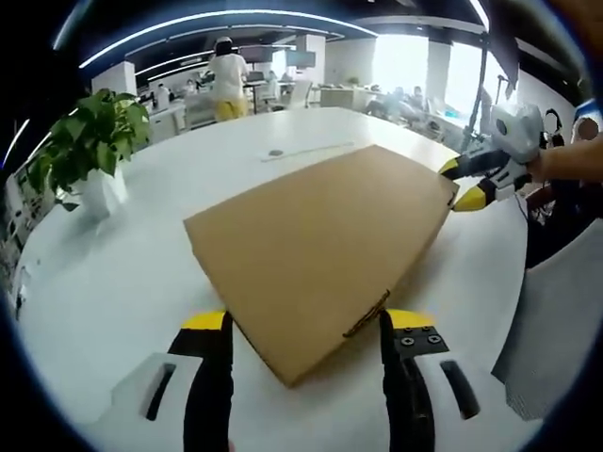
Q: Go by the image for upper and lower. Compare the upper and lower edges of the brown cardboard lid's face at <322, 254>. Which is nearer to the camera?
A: The lower edge
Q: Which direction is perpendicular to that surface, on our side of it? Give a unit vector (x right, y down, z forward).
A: [0.01, -0.72, -0.70]
